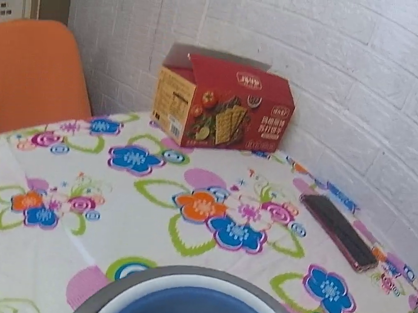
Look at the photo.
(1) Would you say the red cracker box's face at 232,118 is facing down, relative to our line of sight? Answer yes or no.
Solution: Yes.
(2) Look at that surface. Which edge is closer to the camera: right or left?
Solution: Left.
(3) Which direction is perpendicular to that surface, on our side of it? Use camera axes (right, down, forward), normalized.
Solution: [0.50, 0.50, -0.70]
